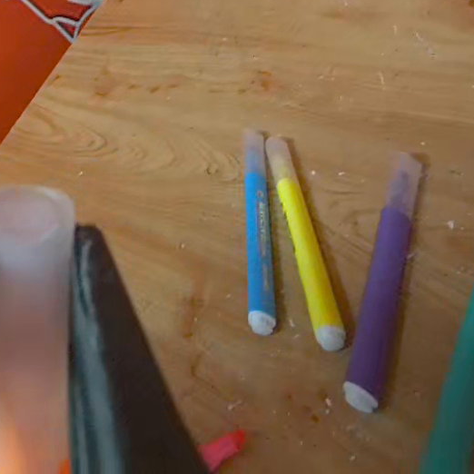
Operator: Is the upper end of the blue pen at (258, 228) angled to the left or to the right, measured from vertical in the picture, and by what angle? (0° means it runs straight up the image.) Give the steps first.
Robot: Ends: upper (252, 131); lower (264, 336)
Result: Left by 3 degrees.
